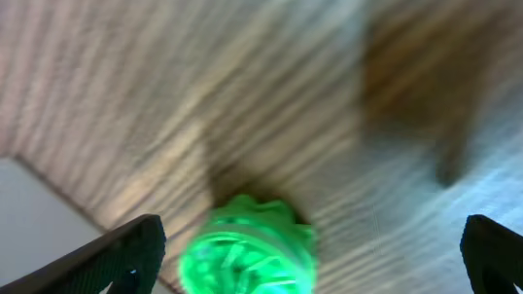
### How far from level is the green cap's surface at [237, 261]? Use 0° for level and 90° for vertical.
4 degrees.

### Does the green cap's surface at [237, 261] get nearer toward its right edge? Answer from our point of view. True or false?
True.

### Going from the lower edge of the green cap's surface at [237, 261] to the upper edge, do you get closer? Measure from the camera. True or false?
True.

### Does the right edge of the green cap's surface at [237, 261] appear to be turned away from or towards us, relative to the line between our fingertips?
Towards.

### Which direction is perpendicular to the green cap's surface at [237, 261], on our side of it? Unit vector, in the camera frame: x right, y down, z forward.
x=-0.34, y=0.35, z=-0.88

